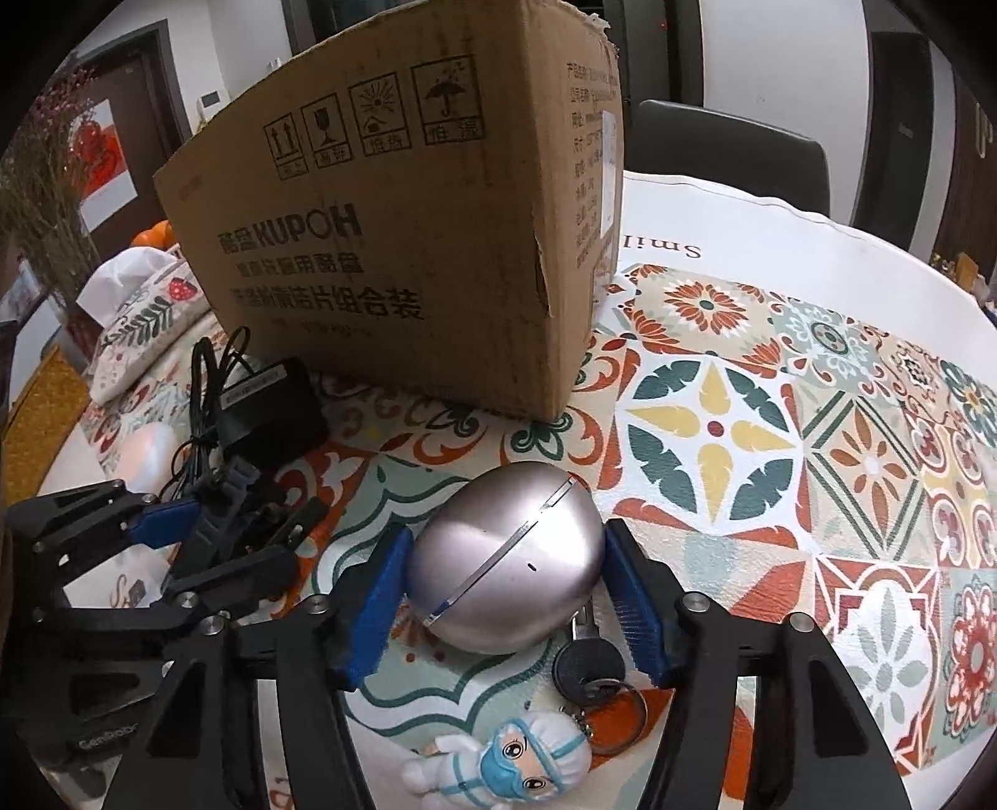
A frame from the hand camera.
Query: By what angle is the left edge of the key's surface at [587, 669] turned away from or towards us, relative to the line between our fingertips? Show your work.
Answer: Normal (right, down, forward): x=-0.03, y=-0.76, z=-0.65
Line between the fingertips: x=1.00, y=0.00, z=-0.01
Result: 1 degree away from us
